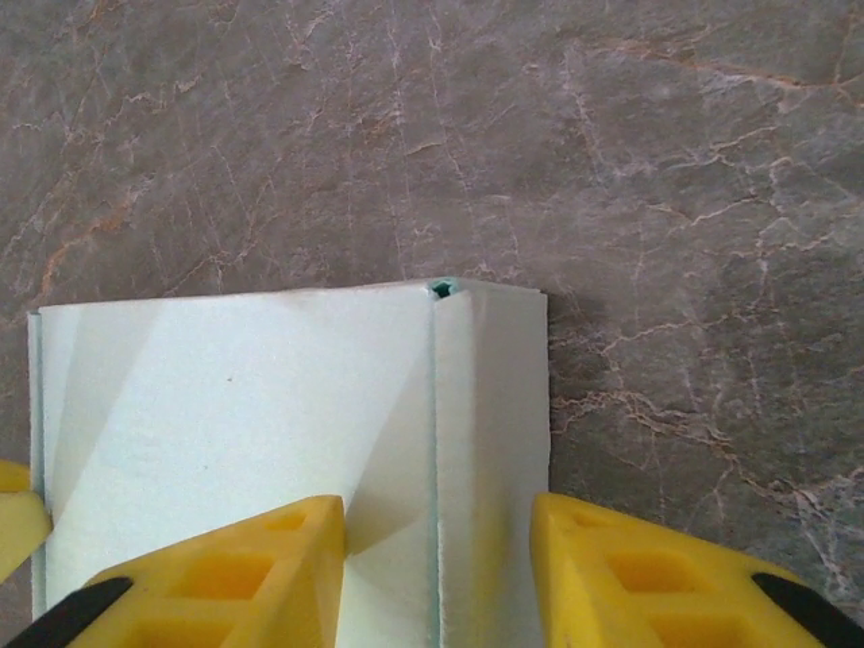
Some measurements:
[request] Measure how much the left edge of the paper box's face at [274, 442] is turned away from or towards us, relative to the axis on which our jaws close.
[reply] 31° away from us
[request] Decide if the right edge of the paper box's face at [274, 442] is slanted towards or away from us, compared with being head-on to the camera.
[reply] towards us
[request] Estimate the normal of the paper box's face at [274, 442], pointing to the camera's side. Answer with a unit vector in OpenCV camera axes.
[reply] (-0.53, 0.00, -0.85)
